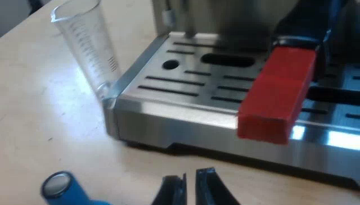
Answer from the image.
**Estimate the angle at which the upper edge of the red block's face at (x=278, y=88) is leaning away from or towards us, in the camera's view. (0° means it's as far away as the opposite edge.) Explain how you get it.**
Normal (right, down, forward): [-0.21, -0.75, -0.63]
Result: away by 51 degrees

